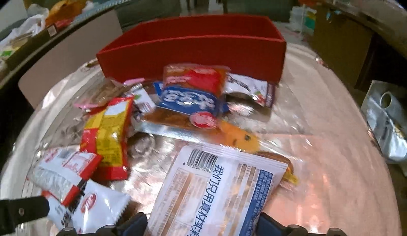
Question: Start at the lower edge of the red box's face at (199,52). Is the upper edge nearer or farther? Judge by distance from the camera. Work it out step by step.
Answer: Normal (right, down, forward): x=-0.15, y=0.66, z=-0.73
Result: nearer

